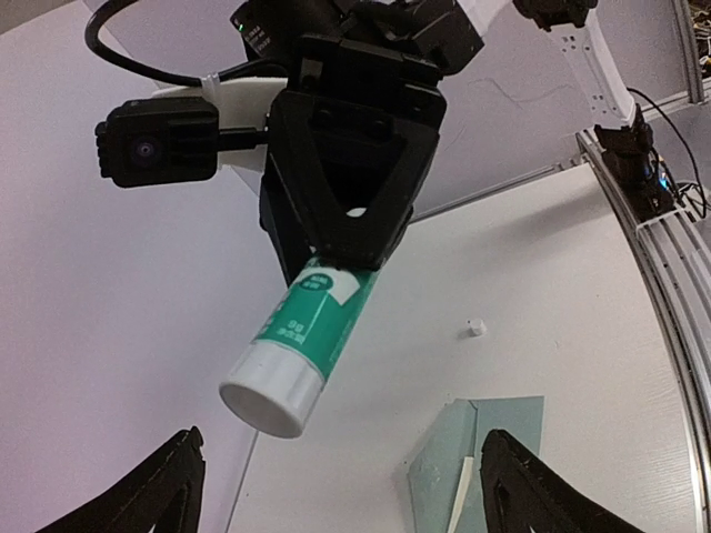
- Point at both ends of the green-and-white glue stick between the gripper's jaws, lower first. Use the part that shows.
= (252, 426) and (353, 259)
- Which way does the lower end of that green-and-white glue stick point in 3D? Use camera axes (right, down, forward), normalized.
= [-0.37, 0.62, -0.69]
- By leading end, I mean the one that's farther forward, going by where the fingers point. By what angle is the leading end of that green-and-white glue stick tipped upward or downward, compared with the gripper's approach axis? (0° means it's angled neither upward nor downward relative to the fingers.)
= 16° upward
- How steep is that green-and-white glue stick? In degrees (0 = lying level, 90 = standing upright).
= 10°
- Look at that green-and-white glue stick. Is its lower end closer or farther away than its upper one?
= closer
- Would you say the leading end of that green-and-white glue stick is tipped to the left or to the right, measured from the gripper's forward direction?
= to the right
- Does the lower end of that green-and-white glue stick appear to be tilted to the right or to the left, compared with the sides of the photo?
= to the left
